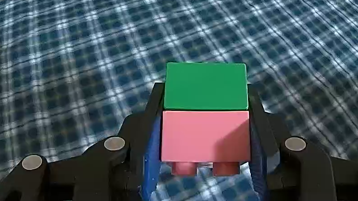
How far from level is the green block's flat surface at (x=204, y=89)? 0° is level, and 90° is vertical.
12°

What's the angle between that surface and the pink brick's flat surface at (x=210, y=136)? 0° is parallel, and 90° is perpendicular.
11°

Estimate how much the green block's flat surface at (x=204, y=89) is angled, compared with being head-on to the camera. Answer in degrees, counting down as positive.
-21

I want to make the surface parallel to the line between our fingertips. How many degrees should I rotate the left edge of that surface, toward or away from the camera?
turn it toward the camera by 1°

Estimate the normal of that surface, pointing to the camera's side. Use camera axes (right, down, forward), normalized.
(-0.08, -0.32, -0.94)

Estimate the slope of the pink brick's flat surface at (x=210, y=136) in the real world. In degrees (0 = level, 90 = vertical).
23°

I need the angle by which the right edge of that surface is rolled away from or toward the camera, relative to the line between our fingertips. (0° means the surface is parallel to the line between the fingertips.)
0°

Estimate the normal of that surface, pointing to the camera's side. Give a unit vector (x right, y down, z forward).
(-0.06, -0.13, -0.99)

